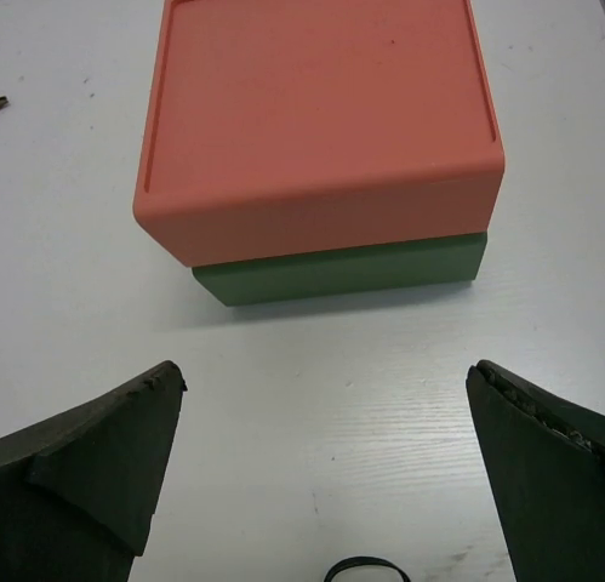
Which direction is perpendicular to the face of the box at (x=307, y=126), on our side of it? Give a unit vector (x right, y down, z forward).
x=-0.24, y=-0.38, z=-0.89
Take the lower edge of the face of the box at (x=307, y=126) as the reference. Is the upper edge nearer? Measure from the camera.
No.
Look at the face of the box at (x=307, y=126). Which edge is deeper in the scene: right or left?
The left edge.
